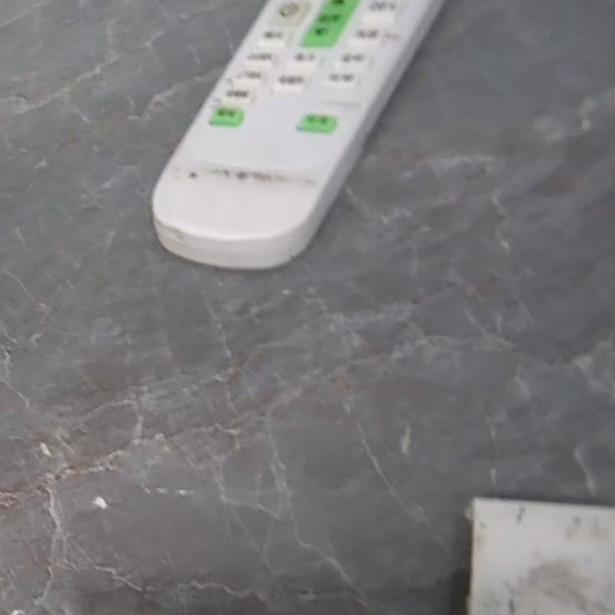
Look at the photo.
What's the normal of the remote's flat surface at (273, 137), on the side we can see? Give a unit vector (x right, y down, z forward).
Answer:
x=0.00, y=-0.61, z=-0.79
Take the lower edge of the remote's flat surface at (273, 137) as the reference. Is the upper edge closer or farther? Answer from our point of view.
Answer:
farther
